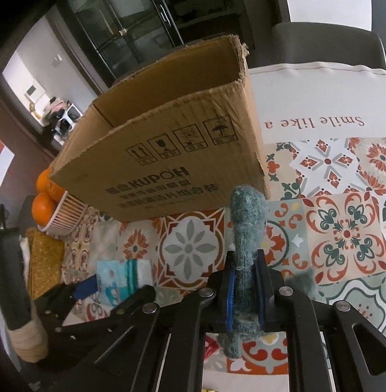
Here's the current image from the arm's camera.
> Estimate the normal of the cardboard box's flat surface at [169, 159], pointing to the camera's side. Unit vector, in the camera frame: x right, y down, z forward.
(-0.05, 0.88, -0.47)
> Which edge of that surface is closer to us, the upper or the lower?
the upper edge
